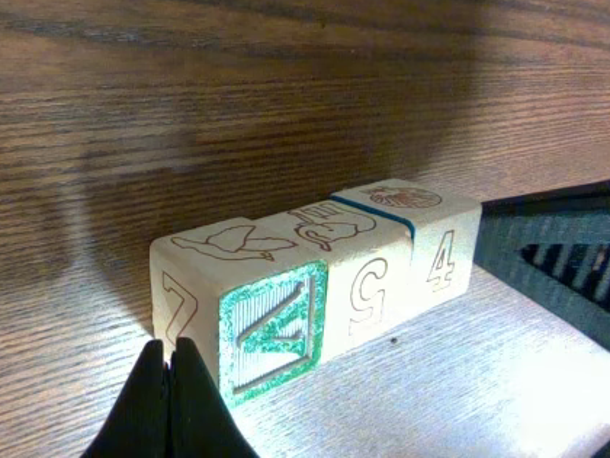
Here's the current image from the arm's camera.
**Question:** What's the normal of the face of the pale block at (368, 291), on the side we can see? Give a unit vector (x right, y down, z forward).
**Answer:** x=0.70, y=0.29, z=-0.66

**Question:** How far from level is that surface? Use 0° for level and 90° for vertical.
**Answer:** 0 degrees

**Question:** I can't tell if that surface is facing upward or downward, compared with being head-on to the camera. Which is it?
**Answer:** Downward

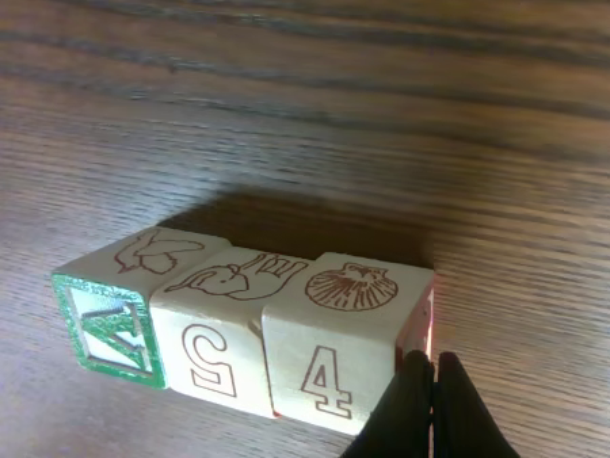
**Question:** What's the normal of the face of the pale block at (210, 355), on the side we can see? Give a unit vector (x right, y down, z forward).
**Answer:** x=-0.48, y=0.38, z=-0.79

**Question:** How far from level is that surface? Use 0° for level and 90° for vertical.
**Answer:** 2 degrees

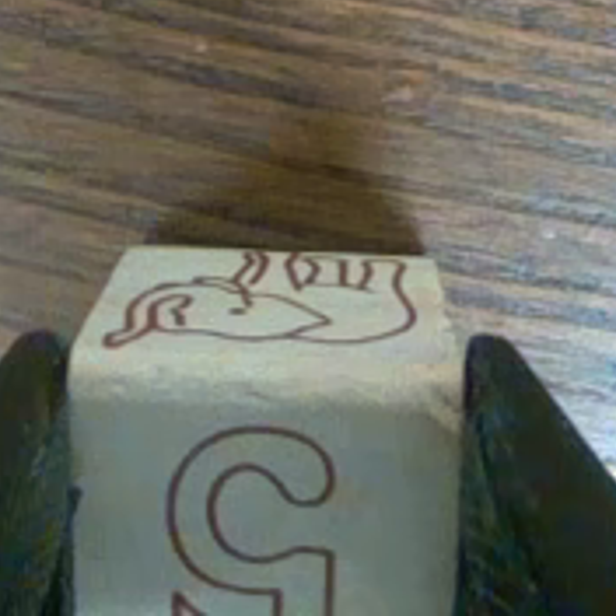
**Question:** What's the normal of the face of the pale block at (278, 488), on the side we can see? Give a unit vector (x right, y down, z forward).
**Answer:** x=0.01, y=0.34, z=-0.94

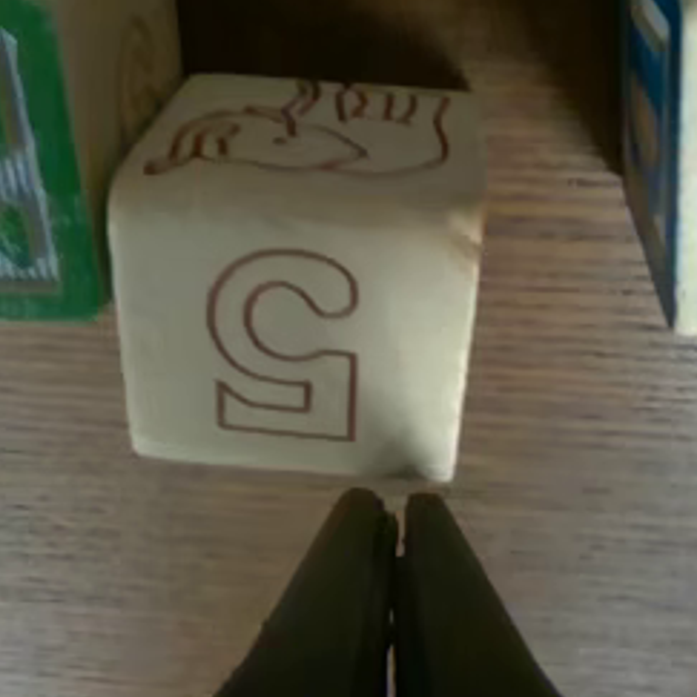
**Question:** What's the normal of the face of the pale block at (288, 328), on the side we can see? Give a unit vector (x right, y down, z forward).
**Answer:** x=-0.11, y=0.52, z=-0.85

